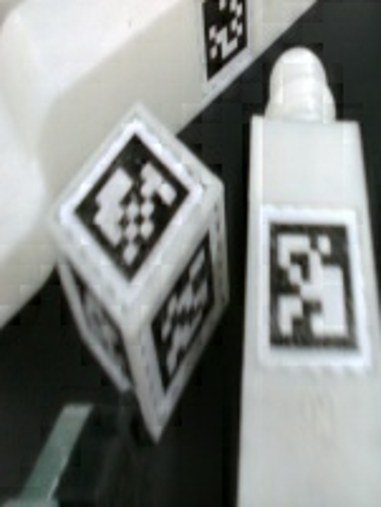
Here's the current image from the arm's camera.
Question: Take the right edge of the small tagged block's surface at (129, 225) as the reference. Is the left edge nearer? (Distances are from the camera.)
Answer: No.

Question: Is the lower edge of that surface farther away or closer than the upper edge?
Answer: Closer.

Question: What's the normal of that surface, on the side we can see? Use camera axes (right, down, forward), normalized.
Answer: (-0.14, -0.61, -0.78)

